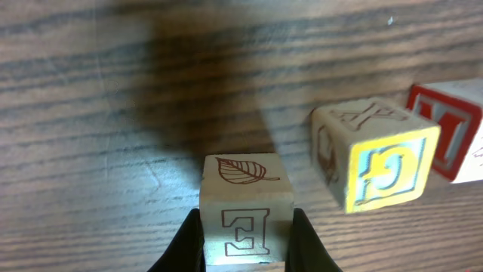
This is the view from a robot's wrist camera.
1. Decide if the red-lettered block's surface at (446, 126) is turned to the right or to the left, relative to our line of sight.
to the left
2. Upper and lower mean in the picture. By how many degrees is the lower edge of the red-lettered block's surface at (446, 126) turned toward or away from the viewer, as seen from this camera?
away from the viewer by 5°
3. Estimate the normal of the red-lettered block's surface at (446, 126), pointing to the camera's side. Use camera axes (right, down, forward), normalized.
[-0.99, 0.08, -0.11]
